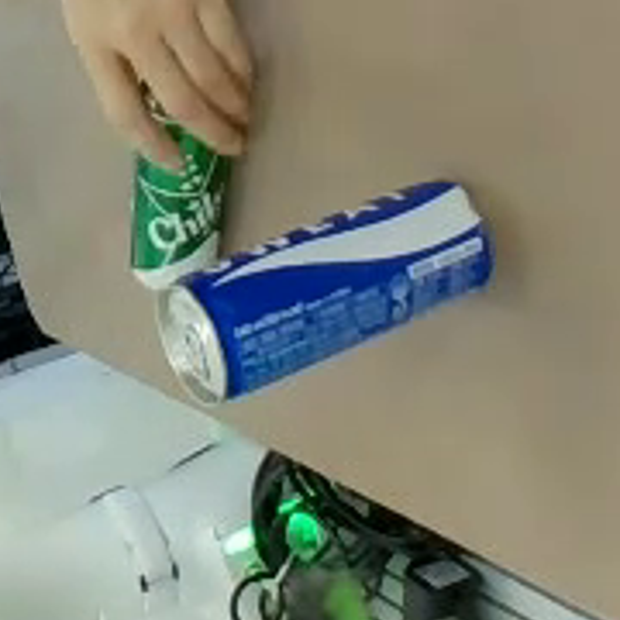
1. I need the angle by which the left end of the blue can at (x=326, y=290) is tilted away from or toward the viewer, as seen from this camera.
27° toward
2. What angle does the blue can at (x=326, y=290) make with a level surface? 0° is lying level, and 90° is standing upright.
87°
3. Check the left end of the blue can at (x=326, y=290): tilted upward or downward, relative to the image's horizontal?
down
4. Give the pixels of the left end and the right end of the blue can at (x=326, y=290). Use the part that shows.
(x=171, y=357) and (x=482, y=222)
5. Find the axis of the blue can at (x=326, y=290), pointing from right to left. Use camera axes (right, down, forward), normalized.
(-0.83, 0.36, -0.43)
